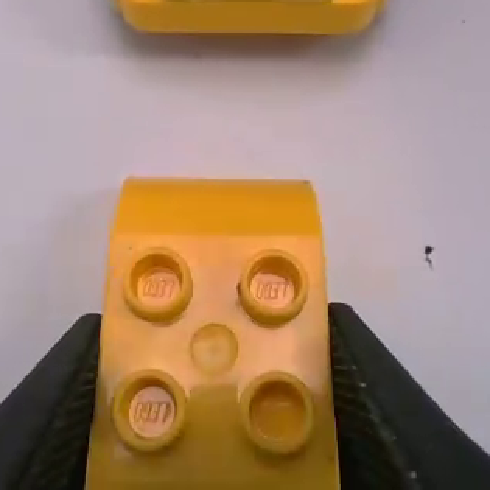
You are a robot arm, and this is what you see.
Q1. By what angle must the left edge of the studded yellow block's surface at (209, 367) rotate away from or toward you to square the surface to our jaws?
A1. turn it toward me by 1 degree

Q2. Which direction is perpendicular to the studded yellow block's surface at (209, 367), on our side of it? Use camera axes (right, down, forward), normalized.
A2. [0.04, -0.25, -0.97]

